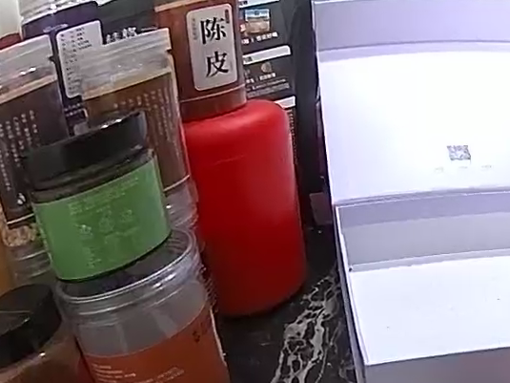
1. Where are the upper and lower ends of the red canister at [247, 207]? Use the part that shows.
[234, 104] and [264, 311]
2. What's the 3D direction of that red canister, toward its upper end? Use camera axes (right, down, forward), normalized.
x=-0.15, y=-0.95, z=-0.26
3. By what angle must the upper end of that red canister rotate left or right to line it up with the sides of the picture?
turn it 8 degrees right
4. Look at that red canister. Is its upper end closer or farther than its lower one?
closer
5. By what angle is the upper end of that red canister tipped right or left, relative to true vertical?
1 degree right
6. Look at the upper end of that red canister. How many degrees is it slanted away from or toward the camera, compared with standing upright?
4 degrees away from the camera
